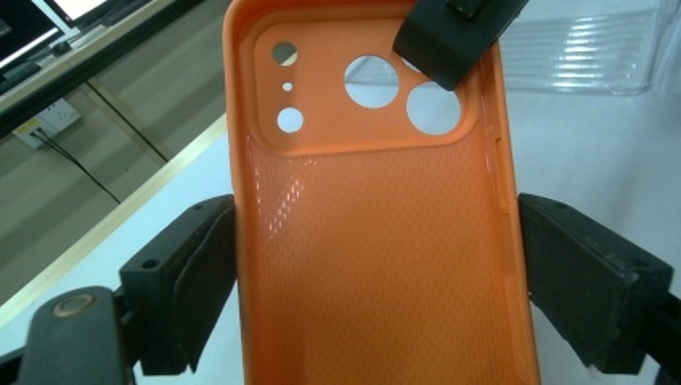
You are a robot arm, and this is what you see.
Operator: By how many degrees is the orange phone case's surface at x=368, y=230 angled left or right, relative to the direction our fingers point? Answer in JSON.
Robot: {"direction": "right", "degrees": 2}
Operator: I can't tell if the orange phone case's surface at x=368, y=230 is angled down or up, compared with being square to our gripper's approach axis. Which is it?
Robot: Up
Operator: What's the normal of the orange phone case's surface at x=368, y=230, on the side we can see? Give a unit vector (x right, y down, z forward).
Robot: [0.03, -0.12, -0.99]
